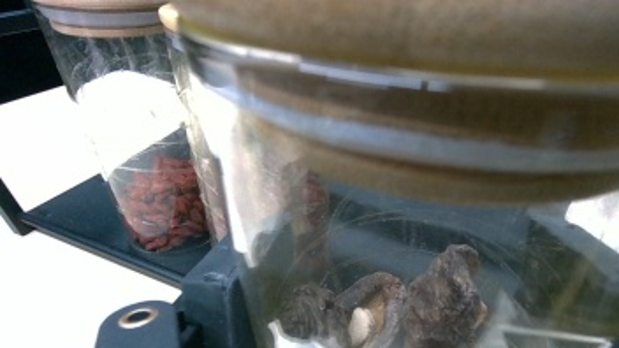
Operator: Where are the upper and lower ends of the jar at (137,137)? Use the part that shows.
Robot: (88,0) and (178,251)
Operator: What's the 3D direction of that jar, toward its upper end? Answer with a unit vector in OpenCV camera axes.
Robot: (-0.06, -0.86, -0.50)
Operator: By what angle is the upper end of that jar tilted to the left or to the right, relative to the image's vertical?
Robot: left by 20 deg
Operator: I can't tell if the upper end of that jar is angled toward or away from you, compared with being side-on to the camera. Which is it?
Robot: toward
